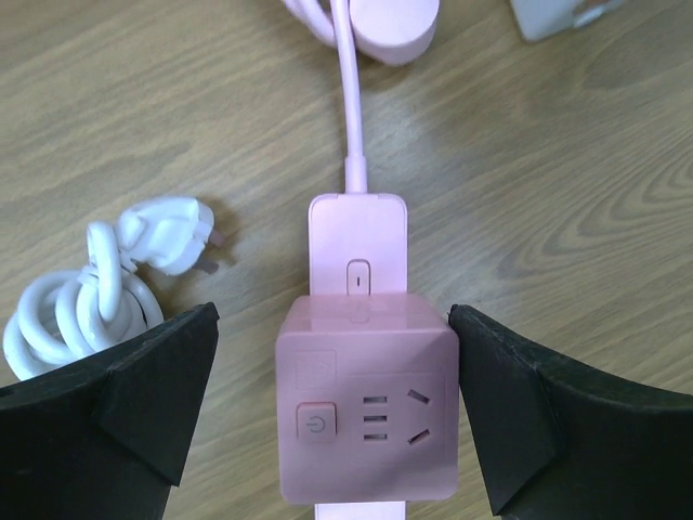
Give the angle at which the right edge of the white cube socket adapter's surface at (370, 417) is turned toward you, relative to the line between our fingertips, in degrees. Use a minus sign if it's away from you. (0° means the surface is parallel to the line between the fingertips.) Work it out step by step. Normal (right, down, forward): (0.05, 0.09, -0.99)
Line between the fingertips: (1.00, -0.01, -0.01)
Result: -3
